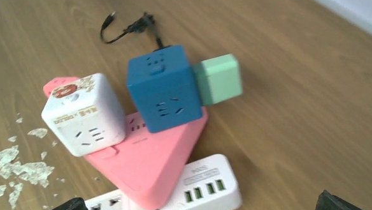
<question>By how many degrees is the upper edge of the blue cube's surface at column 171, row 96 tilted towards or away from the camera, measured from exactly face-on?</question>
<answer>Towards by 30 degrees</answer>
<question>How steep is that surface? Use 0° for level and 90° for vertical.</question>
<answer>65 degrees</answer>
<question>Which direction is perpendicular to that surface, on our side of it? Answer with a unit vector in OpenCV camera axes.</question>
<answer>[0.13, 0.53, -0.84]</answer>
